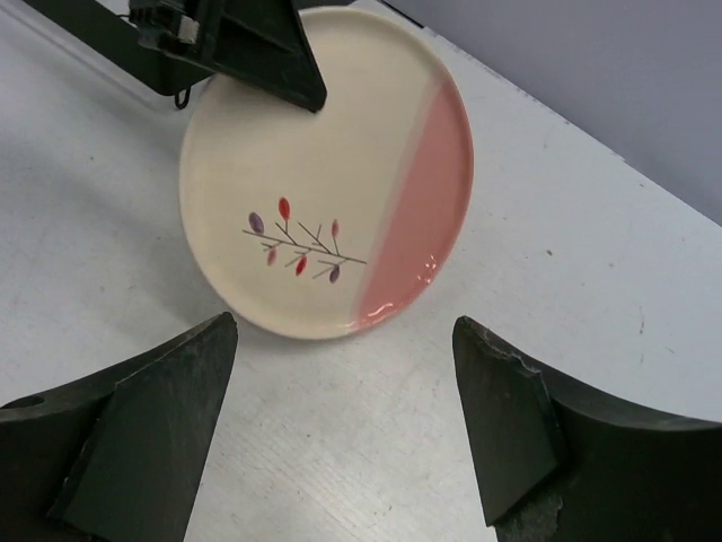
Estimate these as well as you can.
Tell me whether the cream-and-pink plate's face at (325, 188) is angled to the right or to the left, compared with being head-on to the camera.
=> right
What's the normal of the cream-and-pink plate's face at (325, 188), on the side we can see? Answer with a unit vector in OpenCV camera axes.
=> (0.47, 0.26, -0.84)
